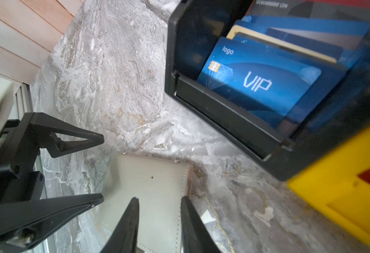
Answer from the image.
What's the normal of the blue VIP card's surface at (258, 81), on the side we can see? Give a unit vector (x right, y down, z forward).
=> (-0.48, -0.01, -0.88)
